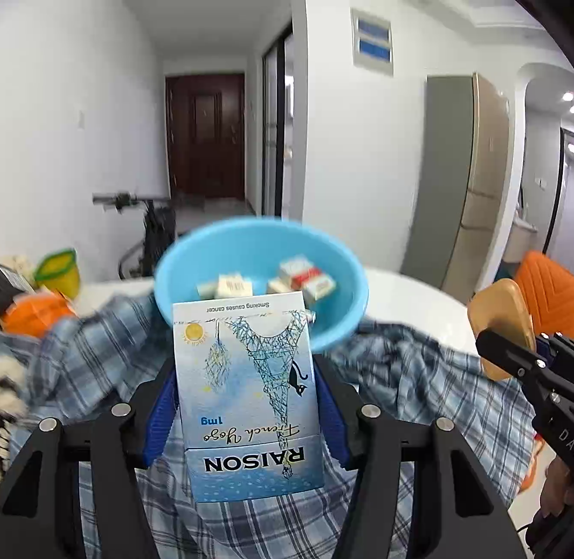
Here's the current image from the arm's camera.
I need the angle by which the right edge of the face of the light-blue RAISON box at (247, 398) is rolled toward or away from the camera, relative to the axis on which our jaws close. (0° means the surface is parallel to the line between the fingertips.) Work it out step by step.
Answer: Normal (right, down, forward): (0.17, -0.35, -0.92)
Line between the fingertips: (0.99, 0.01, 0.17)
Result: 1 degree away from the camera.
